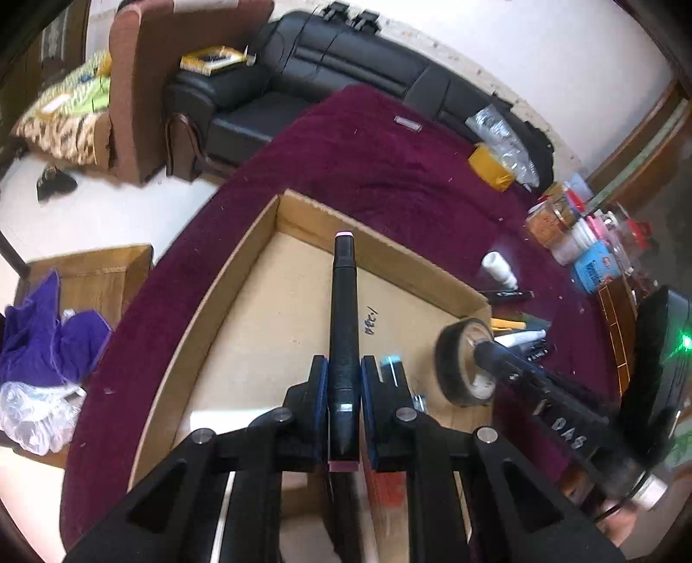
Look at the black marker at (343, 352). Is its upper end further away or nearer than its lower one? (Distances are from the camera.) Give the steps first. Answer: Ends: upper (344, 232); lower (343, 471)
Axis, lower to upper (right, down, forward): (0.00, -0.80, 0.60)
Result: further away
